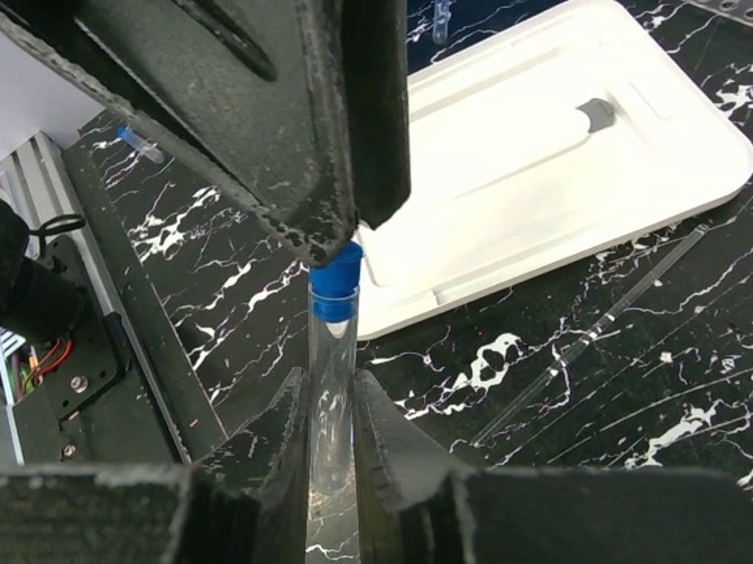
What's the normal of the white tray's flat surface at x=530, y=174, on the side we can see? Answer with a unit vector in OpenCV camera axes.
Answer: (-0.28, -0.47, -0.84)
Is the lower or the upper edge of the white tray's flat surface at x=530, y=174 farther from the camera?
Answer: Upper.
